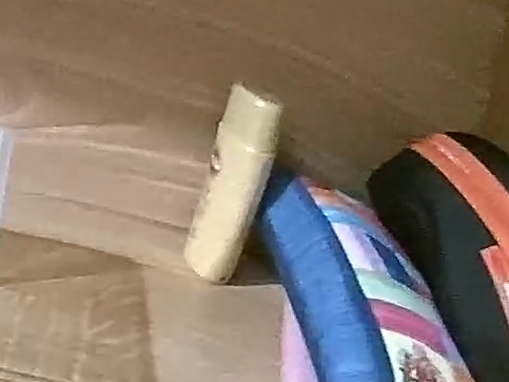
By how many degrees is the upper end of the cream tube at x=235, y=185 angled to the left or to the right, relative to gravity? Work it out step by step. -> Ends: upper x=260, y=92; lower x=205, y=277
Axis, lower to upper (right, down, forward): (0.35, -0.88, -0.33)
Up: (0.36, -0.88, -0.31)
Result: 0 deg
